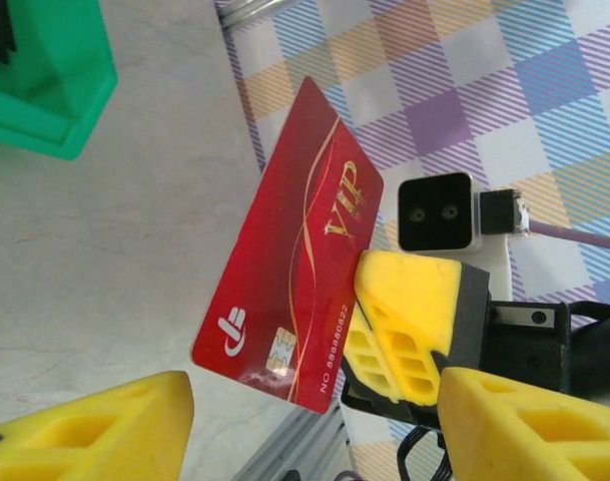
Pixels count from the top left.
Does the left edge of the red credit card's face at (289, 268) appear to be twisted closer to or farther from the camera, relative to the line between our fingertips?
closer
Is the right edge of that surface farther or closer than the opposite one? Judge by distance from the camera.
farther
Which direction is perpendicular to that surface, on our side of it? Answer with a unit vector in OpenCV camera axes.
x=0.77, y=-0.04, z=-0.63
